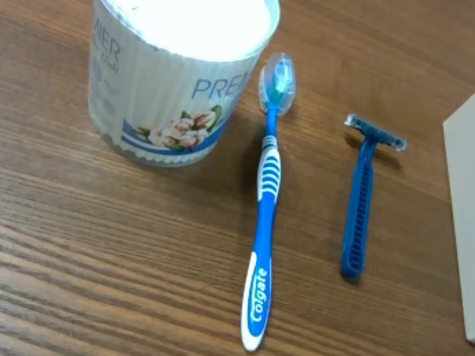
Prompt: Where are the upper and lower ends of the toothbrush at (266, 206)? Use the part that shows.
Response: (280, 53) and (252, 351)

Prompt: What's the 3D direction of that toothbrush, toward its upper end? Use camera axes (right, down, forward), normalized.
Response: [0.11, -0.78, 0.61]

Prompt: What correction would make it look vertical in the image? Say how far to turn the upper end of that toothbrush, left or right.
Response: Turn it 5° left.

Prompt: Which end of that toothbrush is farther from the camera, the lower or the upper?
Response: Upper.

